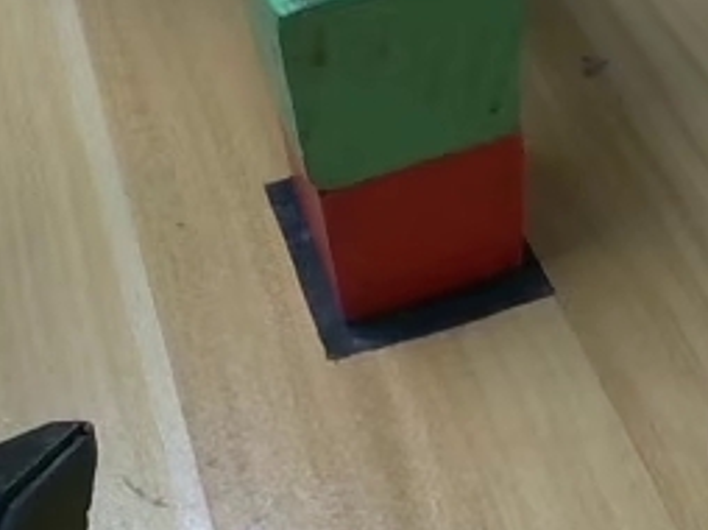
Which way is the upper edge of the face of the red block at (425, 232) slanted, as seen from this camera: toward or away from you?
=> toward me
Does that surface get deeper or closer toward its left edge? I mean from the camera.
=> closer
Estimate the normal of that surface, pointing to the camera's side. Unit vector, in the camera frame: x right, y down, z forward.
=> x=0.29, y=0.66, z=-0.69
